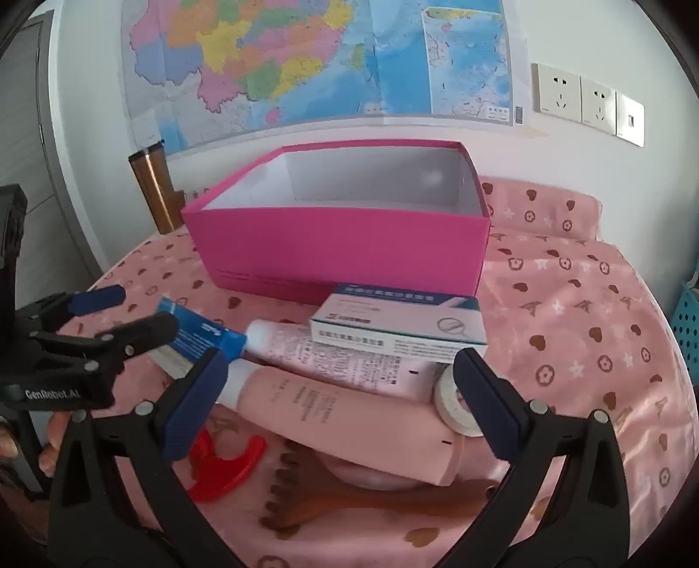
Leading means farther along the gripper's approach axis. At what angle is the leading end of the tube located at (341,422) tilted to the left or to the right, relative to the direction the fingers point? To the left by 72 deg
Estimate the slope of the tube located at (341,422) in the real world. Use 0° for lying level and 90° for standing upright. 8 deg
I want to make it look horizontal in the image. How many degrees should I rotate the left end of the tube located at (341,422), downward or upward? Turn it downward by 18 deg
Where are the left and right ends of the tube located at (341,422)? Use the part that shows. (225,374) and (463,451)
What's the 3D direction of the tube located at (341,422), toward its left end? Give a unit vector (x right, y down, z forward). x=-0.95, y=-0.23, z=0.21
